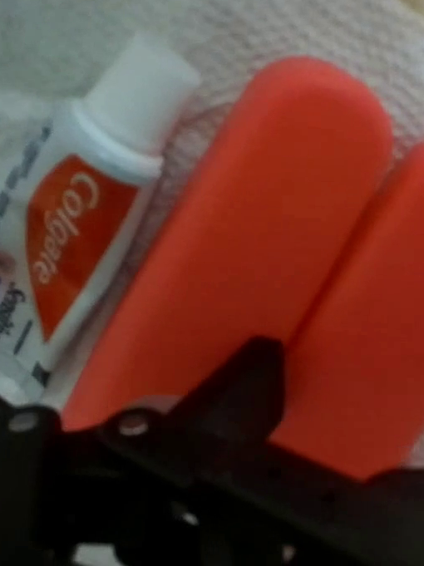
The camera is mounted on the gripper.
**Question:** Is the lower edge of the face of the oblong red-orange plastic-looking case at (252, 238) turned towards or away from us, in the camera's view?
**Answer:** away from us

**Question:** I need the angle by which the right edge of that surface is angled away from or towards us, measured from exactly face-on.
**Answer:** away from us by 6°

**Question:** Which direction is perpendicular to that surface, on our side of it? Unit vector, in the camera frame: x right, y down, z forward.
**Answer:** [0.04, 0.35, -0.94]

